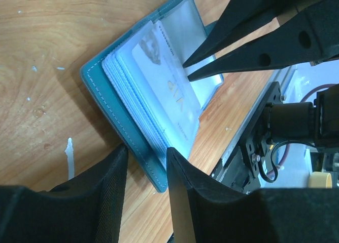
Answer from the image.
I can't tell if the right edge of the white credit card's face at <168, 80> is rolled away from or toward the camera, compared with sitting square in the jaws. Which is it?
away
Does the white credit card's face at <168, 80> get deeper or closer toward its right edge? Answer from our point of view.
deeper
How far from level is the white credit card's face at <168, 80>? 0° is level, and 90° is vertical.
5 degrees
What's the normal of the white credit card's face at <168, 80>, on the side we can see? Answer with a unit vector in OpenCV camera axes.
[0.81, -0.08, -0.58]
